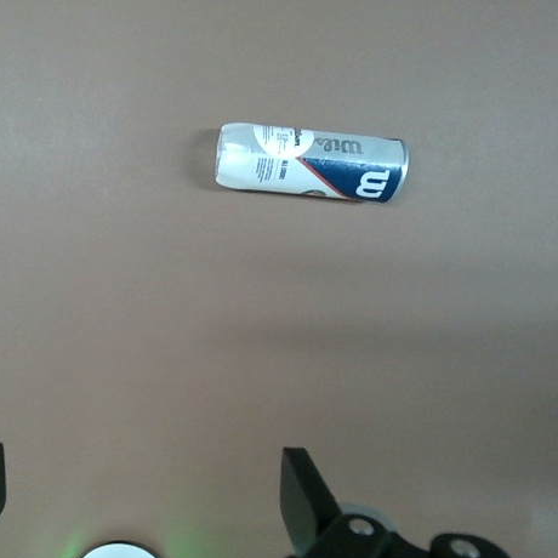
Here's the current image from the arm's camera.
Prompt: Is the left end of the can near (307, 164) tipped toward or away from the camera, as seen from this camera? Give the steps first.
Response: Ends: left (216, 155); right (406, 174)
Axis, right to left (right, down, forward): [-0.97, -0.09, -0.23]
Result: toward

